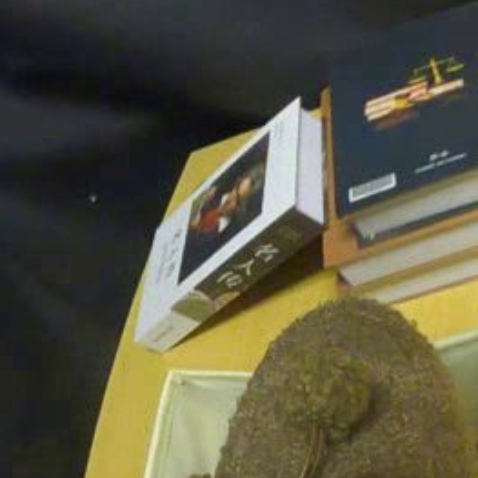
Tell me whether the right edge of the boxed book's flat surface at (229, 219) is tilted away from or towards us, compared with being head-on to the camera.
Towards us
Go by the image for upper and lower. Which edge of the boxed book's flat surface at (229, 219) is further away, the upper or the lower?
The upper edge
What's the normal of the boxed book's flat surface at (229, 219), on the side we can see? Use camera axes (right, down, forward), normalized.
x=-0.81, y=-0.43, z=-0.40
